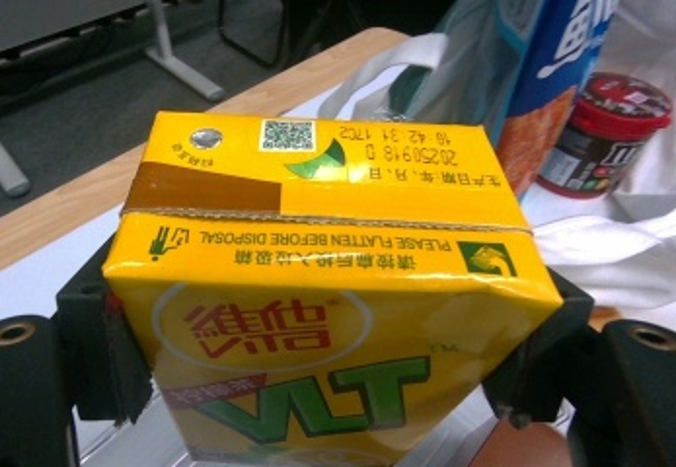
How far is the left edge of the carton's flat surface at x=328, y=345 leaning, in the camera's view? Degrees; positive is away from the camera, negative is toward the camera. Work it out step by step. Normal (right, down, forward): x=0.07, y=0.69, z=-0.72
Result: -4
